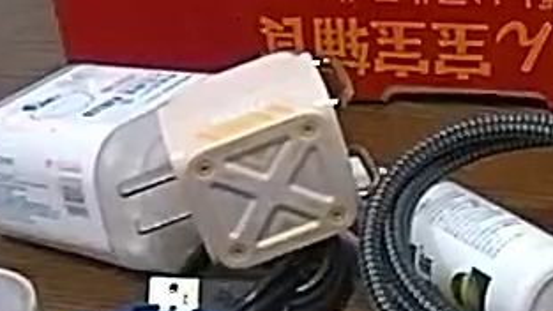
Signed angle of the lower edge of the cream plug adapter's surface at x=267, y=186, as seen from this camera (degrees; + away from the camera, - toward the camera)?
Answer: 32
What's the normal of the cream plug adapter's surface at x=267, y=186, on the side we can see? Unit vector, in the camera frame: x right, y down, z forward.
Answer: x=0.20, y=0.50, z=-0.84
